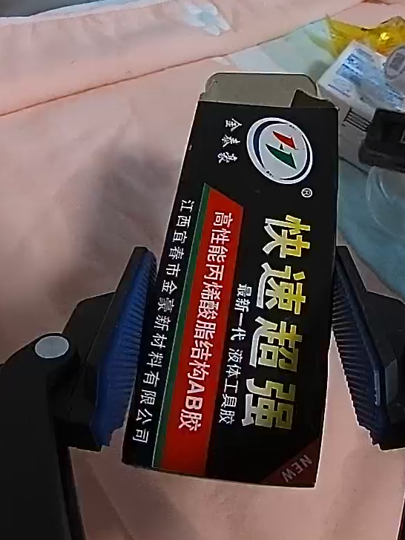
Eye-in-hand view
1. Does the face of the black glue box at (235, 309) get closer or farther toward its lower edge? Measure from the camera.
closer
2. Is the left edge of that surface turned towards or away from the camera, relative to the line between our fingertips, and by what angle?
towards by 1 deg
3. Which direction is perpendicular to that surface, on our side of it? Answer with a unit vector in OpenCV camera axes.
(-0.04, -0.36, -0.93)
